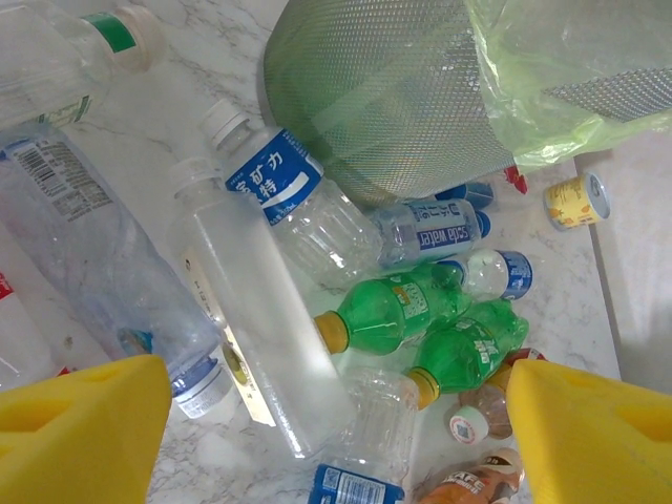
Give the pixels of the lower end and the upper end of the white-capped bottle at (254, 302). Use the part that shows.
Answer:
(321, 449) and (190, 158)
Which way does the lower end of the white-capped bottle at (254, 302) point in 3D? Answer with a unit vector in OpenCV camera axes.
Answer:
(0.42, 0.91, -0.02)
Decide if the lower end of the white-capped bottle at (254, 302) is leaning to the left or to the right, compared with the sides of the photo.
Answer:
right
